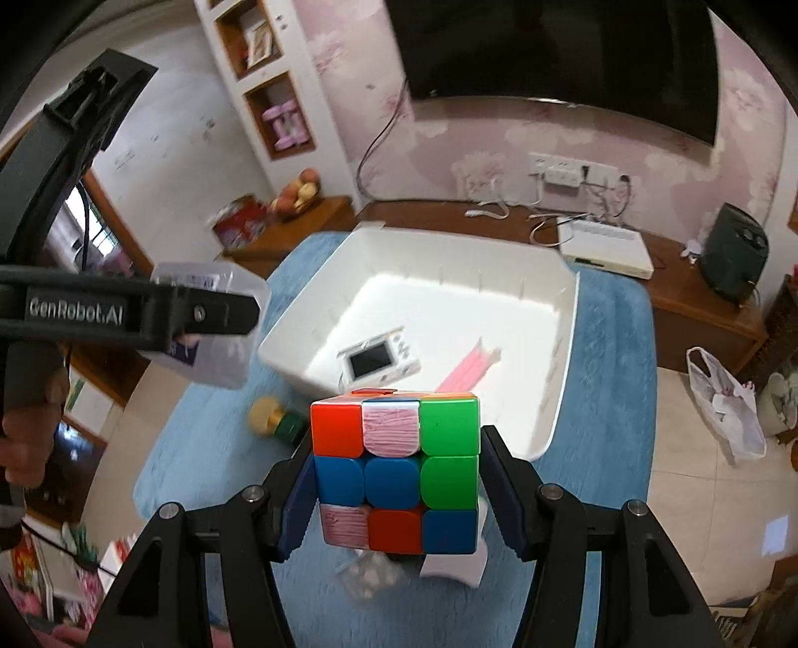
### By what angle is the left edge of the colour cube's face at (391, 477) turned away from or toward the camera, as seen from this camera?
Away by 13 deg

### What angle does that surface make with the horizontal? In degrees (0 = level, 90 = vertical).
33 deg

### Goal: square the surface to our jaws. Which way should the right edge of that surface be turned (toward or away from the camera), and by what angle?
Turn it away from the camera by 10 deg

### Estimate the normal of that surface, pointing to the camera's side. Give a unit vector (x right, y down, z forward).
x=-0.18, y=-0.11, z=-0.98

